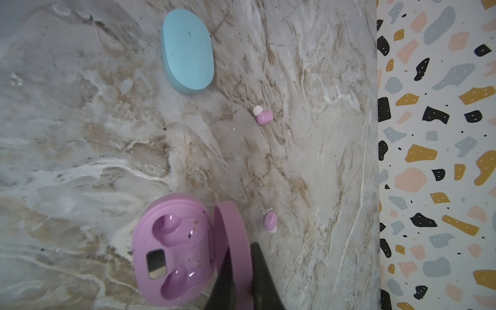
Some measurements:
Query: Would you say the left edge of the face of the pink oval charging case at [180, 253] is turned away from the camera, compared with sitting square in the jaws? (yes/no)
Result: no
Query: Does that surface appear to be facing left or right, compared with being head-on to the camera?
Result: right
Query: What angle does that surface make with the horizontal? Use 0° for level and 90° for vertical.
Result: 7°
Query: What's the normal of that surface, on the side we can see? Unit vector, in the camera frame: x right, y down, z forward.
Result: x=0.50, y=-0.01, z=-0.87
